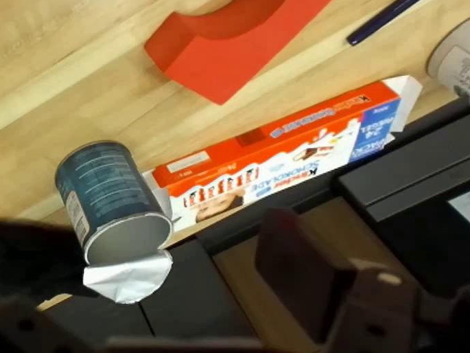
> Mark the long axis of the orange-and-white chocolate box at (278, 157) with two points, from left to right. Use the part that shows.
(159, 208) and (425, 94)
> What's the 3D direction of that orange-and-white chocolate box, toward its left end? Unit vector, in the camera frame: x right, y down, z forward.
x=-0.87, y=0.40, z=-0.29
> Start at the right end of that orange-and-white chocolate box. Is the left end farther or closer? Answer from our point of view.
closer
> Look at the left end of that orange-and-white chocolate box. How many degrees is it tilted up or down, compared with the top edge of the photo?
down by 23°
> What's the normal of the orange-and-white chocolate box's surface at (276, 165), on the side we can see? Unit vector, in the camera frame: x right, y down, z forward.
x=0.49, y=0.69, z=-0.53
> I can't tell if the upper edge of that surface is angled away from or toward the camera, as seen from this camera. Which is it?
toward
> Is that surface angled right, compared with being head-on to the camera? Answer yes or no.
yes
